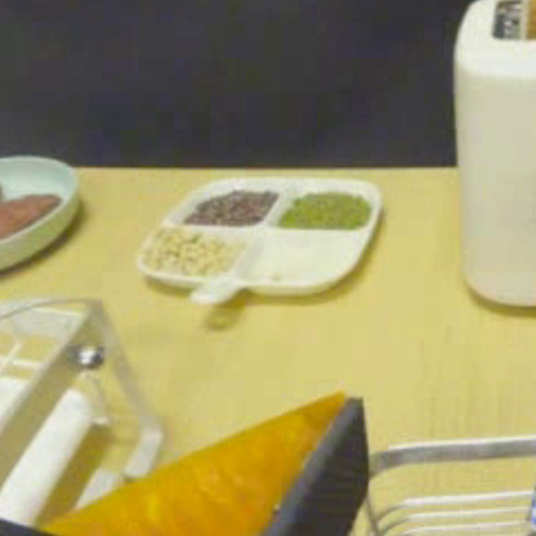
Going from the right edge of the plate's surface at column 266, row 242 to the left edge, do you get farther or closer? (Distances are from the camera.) Farther
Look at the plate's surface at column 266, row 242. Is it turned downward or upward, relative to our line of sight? Up
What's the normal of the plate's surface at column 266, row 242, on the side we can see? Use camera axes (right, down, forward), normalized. [-0.14, -0.81, -0.58]
